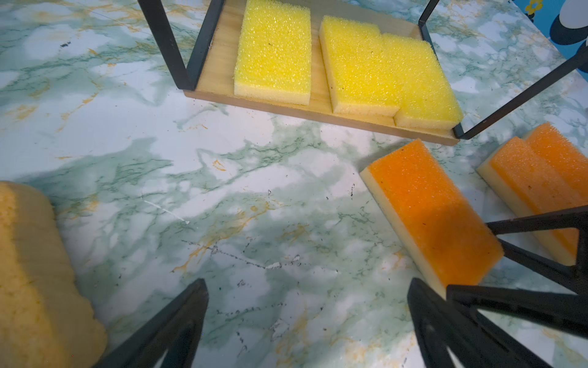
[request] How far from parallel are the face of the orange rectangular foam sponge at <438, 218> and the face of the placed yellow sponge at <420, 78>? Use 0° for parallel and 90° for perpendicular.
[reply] 1 degree
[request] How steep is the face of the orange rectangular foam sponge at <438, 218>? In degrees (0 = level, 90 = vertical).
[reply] 1 degree
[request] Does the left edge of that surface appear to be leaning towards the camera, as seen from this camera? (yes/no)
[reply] yes
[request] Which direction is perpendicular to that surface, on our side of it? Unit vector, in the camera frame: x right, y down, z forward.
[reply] x=0.14, y=-0.38, z=-0.91
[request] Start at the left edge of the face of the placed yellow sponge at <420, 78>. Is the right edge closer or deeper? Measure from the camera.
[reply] deeper
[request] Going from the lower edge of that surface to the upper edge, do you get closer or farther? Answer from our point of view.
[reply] farther
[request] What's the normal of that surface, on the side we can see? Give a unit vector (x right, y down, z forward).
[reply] x=0.16, y=-0.37, z=-0.92
